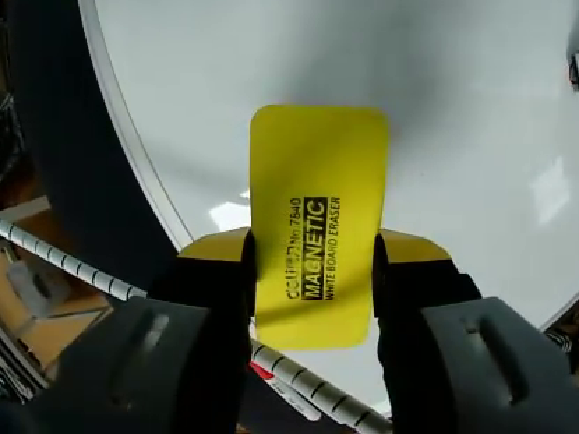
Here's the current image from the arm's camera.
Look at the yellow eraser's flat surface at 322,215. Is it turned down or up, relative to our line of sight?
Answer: Down
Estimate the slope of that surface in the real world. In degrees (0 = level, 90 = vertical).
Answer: 2°
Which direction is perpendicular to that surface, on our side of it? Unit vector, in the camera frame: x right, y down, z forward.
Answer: x=-0.09, y=0.34, z=-0.94
